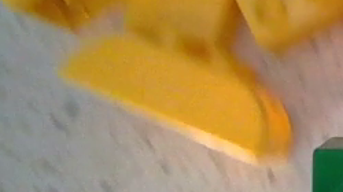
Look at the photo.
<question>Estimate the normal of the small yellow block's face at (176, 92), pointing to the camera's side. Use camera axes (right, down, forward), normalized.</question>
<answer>(-0.41, -0.13, -0.90)</answer>
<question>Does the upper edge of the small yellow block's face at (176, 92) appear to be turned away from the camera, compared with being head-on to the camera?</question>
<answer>yes</answer>
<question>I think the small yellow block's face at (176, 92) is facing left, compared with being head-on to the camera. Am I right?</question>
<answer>yes</answer>
